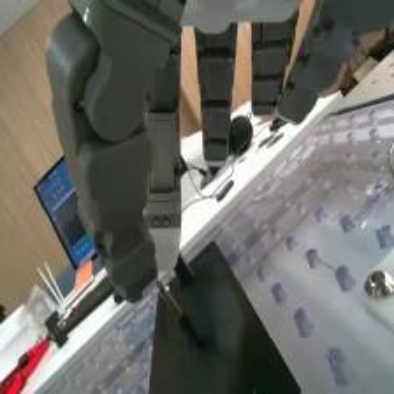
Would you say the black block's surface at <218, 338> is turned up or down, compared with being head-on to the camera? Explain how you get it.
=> Normal (right, down, forward): x=-0.58, y=-0.80, z=-0.15
Result: up
